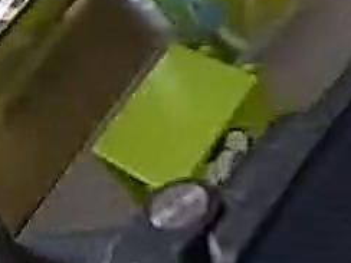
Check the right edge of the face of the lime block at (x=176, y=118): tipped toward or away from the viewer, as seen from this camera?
toward
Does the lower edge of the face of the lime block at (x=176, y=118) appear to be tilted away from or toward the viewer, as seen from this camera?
toward
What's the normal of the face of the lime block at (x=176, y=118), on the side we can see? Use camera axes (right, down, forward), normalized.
[-0.44, -0.58, -0.69]
